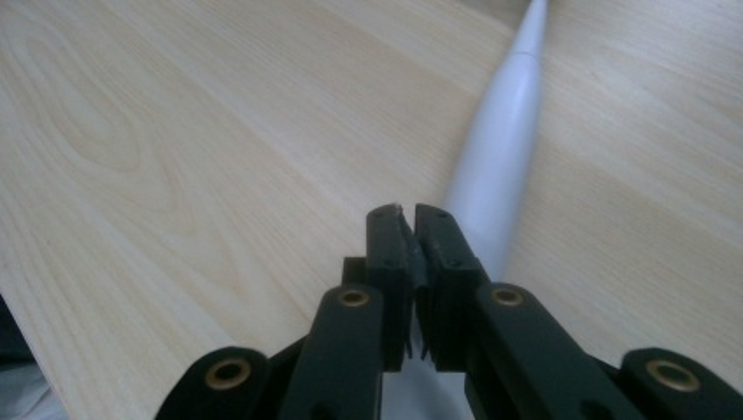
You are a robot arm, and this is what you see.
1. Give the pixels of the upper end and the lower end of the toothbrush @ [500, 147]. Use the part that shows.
[531, 0] and [472, 275]
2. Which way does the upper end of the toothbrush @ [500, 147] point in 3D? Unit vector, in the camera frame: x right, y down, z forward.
[0.32, -0.84, 0.45]
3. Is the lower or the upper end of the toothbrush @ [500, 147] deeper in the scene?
the upper end
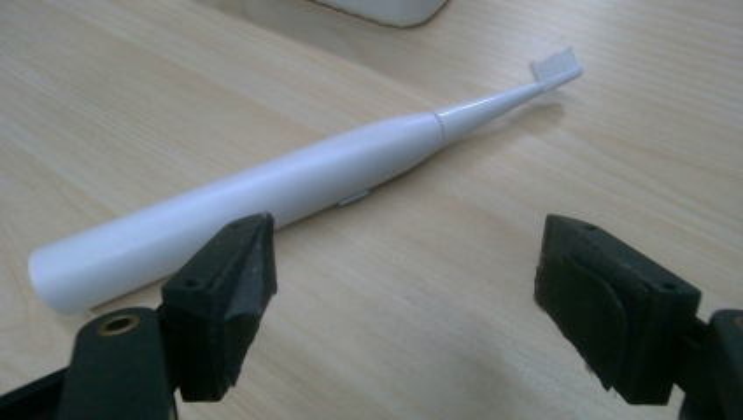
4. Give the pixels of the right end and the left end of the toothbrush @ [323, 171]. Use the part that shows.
[582, 71] and [33, 285]
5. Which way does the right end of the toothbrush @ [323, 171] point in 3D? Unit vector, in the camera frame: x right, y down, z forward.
[0.90, -0.38, 0.23]
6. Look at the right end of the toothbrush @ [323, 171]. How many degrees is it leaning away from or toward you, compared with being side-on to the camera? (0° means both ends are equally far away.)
away from me by 14 degrees
